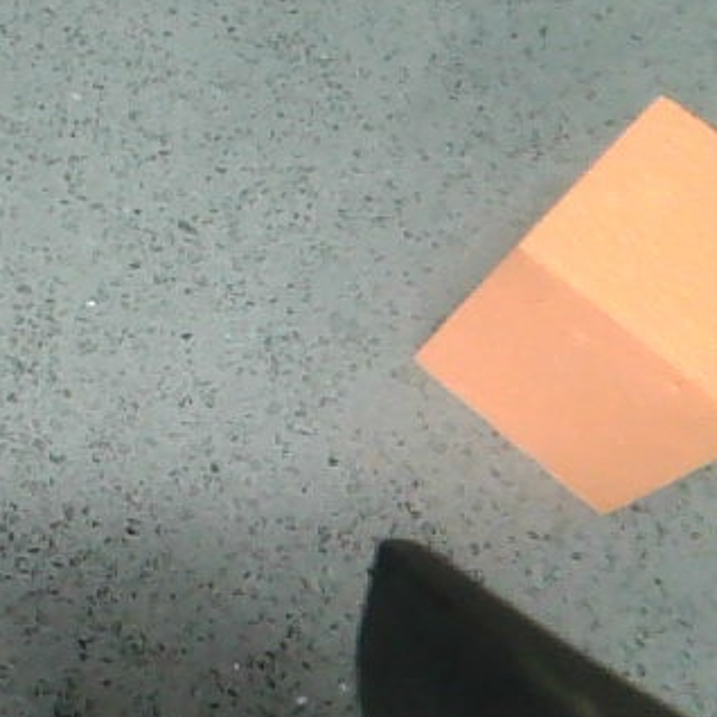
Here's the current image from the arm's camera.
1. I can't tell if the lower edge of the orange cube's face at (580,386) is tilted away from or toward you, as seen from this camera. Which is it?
Away
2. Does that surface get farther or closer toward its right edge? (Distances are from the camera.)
Closer
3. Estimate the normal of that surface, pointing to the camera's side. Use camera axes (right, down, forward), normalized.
x=-0.58, y=0.63, z=-0.51
